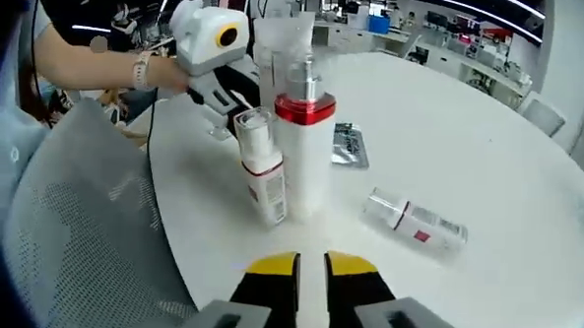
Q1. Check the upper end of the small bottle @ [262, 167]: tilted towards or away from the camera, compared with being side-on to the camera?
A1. towards

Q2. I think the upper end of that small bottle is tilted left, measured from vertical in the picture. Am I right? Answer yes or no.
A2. yes

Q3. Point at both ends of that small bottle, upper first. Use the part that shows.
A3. [250, 108] and [277, 224]

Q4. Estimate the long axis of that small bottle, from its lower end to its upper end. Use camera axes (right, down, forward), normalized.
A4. x=-0.11, y=-0.81, z=-0.57

